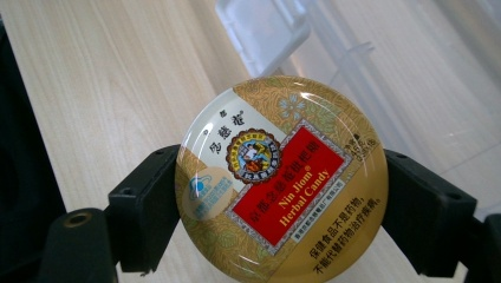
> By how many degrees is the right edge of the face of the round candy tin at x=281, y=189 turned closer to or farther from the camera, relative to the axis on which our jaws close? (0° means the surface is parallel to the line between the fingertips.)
Closer to the camera by 2°.
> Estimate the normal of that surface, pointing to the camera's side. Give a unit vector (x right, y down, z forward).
x=-0.03, y=-0.10, z=-1.00
